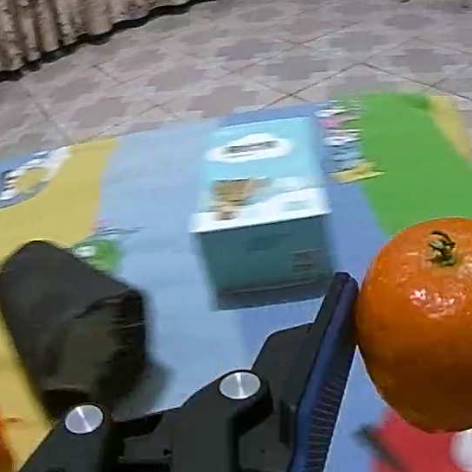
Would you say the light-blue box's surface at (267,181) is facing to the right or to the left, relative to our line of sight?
To the left.
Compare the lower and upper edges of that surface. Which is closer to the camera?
The lower edge.
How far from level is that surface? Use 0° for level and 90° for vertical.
1 deg.
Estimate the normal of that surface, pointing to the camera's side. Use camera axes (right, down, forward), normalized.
[-0.20, -0.75, -0.63]
